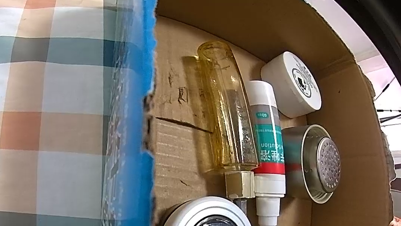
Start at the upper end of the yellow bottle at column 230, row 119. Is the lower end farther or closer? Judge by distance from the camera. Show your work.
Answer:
Ends: lower column 241, row 199; upper column 208, row 41
Axis, upper to lower (right, down, forward): x=0.12, y=0.90, z=-0.42
Result: Closer
